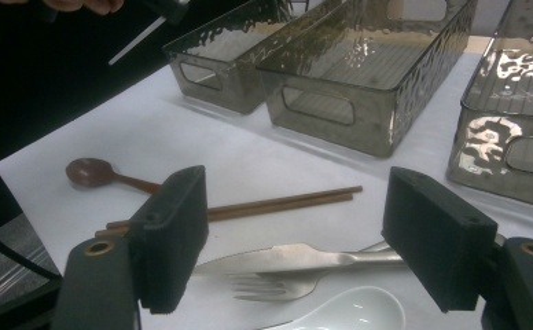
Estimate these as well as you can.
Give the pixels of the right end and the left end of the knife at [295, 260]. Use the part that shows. [401, 256] and [193, 265]
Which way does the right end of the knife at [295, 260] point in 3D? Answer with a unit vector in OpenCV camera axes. x=0.99, y=-0.08, z=-0.13
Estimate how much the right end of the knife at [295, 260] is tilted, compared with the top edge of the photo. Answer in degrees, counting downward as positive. -3
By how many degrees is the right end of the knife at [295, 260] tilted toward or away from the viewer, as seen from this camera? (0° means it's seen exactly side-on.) 4° toward the viewer
